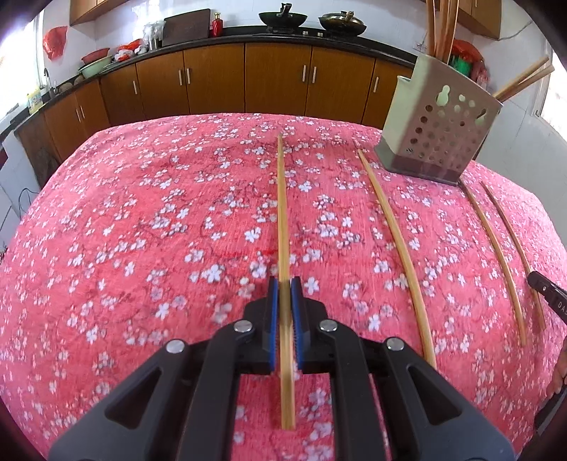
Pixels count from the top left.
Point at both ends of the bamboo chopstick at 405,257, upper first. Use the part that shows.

358,150 and 431,370

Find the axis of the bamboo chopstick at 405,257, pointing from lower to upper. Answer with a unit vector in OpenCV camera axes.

(-0.02, -0.78, 0.62)

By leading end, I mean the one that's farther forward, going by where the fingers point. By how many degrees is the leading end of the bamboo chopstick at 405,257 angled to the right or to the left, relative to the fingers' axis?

left by 1 degree

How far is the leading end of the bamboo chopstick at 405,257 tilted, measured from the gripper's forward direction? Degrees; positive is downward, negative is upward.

-37

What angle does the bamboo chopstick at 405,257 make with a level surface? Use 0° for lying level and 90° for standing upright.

0 degrees

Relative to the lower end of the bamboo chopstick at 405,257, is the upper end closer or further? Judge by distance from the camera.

further

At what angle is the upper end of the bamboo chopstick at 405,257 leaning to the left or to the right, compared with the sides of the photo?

left by 18 degrees

